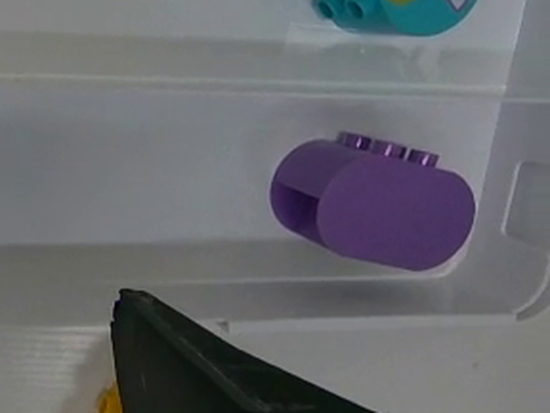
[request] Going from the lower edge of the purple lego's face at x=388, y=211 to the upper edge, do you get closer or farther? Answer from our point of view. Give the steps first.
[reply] Normal (right, down, forward): x=0.49, y=0.25, z=-0.84
Result: Closer.
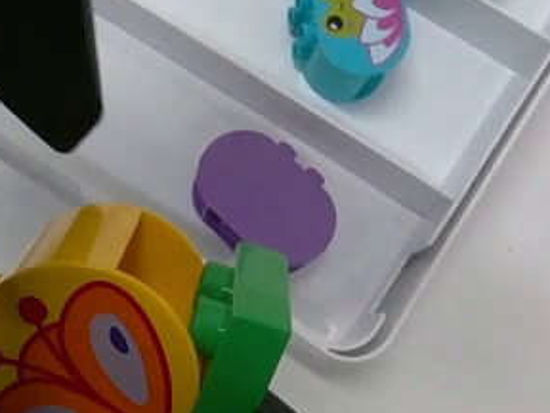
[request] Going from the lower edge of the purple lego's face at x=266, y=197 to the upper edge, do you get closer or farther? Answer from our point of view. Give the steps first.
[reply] Normal (right, down, forward): x=0.16, y=-0.22, z=-0.96
Result: Farther.
